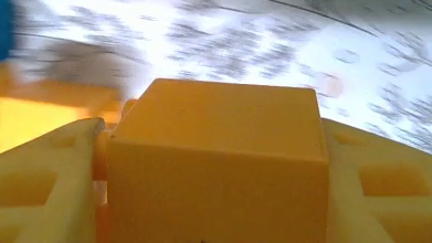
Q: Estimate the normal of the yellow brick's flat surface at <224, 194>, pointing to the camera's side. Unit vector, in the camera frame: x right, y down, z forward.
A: [-0.10, 0.47, -0.88]
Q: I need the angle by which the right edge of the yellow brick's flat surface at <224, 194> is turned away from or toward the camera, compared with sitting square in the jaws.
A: Toward by 8 degrees.
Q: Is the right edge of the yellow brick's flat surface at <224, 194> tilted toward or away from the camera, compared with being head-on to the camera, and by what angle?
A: Toward by 6 degrees.
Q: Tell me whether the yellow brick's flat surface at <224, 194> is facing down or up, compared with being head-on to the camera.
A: Down.
